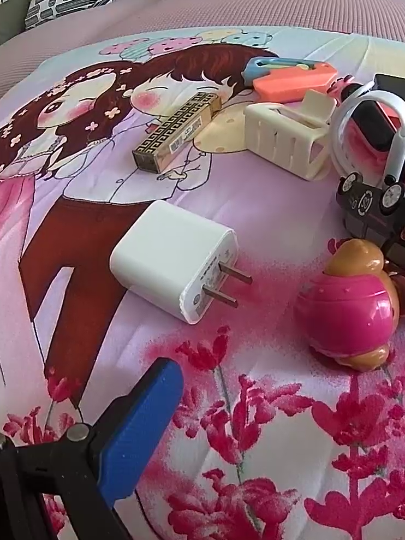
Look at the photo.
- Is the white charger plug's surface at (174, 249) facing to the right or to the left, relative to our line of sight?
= To the left
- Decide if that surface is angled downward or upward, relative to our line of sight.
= Upward
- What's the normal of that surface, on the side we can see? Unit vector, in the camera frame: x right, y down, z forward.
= x=-0.19, y=-0.52, z=-0.83
